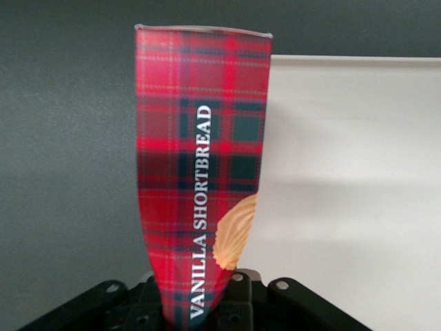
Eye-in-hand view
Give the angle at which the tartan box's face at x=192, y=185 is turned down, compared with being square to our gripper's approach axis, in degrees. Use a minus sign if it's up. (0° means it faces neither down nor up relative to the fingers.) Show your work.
Normal (right, down, forward): (0.06, 0.16, -0.99)
Fingers: (0.00, -0.15, 0.99)
Result: 0
